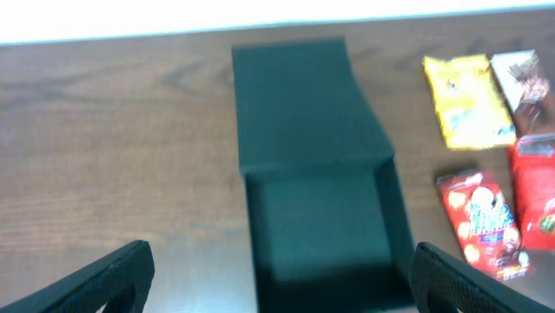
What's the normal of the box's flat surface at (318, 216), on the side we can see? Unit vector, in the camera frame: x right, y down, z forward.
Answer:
(0.03, -0.27, -0.96)
